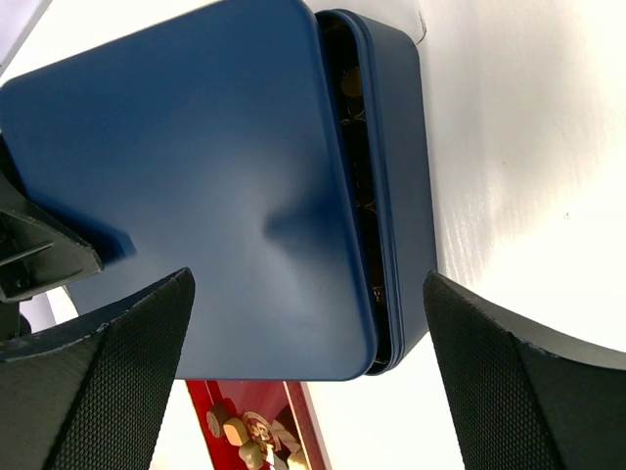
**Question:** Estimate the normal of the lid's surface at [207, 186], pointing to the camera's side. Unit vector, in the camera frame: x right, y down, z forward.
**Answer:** x=-0.34, y=0.30, z=-0.89

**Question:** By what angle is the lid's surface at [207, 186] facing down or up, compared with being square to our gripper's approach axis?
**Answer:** up by 32 deg

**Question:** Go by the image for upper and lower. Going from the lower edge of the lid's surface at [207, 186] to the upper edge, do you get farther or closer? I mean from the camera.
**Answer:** closer

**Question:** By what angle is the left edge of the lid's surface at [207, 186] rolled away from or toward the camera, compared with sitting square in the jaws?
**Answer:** away from the camera by 19 deg

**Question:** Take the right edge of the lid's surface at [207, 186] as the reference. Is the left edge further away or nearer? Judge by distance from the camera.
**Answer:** further away

